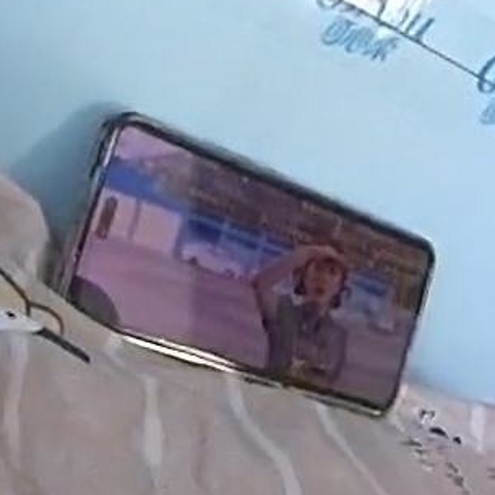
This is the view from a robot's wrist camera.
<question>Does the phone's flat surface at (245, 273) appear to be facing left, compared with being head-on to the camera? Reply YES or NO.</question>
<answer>NO</answer>
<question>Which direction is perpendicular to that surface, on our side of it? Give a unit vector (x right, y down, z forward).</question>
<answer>(0.59, 0.04, -0.81)</answer>
